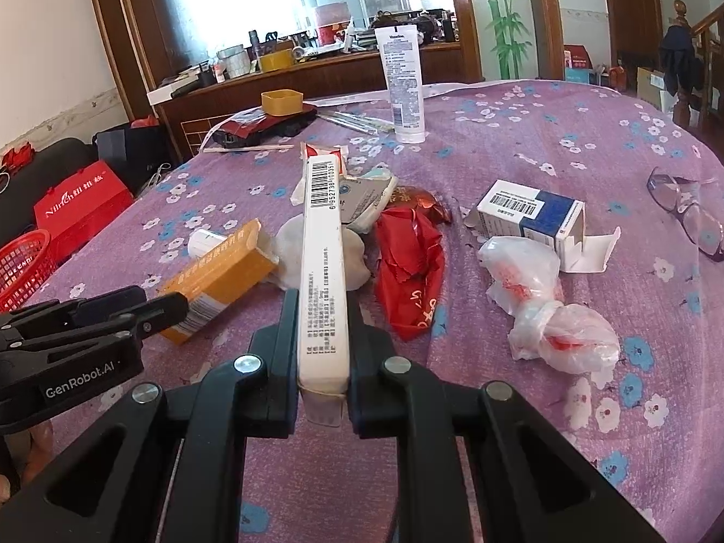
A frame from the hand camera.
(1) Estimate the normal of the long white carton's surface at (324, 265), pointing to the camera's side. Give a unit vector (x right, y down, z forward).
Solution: [-0.03, -0.62, -0.78]
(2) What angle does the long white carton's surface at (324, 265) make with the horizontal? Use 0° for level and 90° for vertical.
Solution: 12°.
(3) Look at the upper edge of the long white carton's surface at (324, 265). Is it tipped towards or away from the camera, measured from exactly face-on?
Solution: Away from the camera.
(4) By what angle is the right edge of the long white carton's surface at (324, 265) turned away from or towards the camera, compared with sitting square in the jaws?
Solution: Towards the camera by 8°.
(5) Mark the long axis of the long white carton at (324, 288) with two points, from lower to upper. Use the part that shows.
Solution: (323, 426) and (323, 148)
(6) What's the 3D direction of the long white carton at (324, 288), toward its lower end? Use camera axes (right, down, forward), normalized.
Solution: [0.08, 0.79, -0.61]
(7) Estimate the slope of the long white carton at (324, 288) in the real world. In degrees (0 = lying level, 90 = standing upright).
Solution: 11°.
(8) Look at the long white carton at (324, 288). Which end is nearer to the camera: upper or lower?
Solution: The lower end.
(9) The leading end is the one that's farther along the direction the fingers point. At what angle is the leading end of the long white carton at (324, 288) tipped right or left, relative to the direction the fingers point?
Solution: Right by 1°.
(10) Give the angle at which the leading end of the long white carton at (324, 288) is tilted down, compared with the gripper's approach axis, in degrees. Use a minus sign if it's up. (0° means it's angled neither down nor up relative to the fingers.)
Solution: -27
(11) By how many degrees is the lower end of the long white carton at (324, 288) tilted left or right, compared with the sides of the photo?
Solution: 0°.
